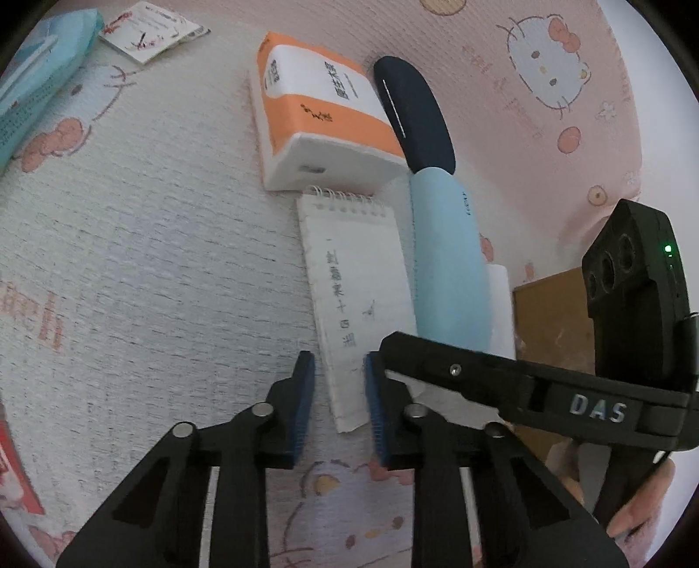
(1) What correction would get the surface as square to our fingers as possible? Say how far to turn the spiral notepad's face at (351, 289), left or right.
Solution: turn it 37° left
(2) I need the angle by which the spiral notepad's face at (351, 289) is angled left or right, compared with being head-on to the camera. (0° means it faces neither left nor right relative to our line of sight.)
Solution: 36° right
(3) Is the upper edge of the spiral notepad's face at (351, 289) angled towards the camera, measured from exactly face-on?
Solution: no
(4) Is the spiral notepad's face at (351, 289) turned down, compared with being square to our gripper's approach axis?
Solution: no
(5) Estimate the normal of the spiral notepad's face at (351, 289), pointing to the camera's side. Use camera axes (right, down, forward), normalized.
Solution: [0.57, -0.23, -0.79]
